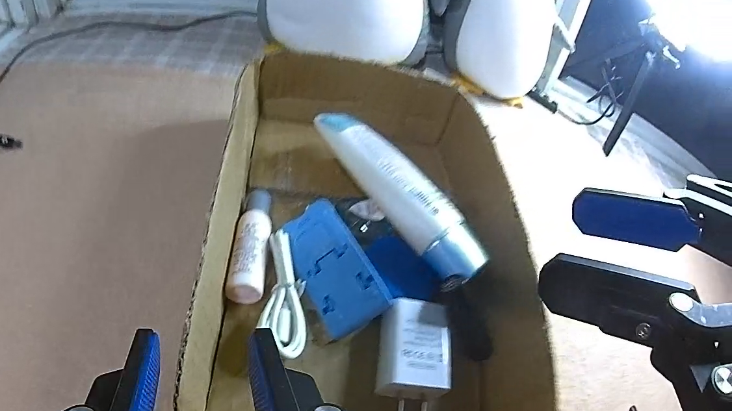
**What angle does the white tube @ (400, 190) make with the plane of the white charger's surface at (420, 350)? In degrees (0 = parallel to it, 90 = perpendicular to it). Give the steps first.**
Ends: upper (322, 110); lower (472, 276)
Axis, lower to upper (right, down, forward): (-0.62, -0.70, 0.35)
Other normal: (0.24, -0.65, -0.72)
Result: 3°.

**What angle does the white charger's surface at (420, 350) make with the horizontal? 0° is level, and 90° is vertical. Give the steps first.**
Normal (right, down, forward): (0.24, -0.65, -0.72)
Up: (0.28, -0.64, -0.72)
Result: 2°.

